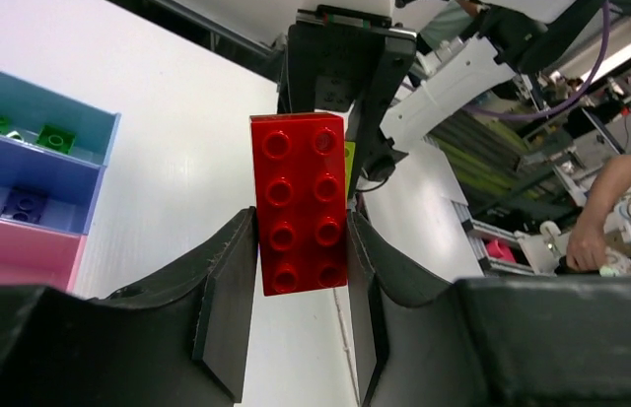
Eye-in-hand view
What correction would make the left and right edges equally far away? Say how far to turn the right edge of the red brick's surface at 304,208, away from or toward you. Turn it toward me by 6°
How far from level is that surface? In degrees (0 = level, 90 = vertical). 61°
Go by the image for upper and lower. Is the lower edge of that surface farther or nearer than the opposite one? Farther
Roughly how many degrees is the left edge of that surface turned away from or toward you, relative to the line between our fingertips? Toward by 7°
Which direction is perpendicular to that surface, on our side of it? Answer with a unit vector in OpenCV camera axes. x=0.12, y=0.30, z=-0.95
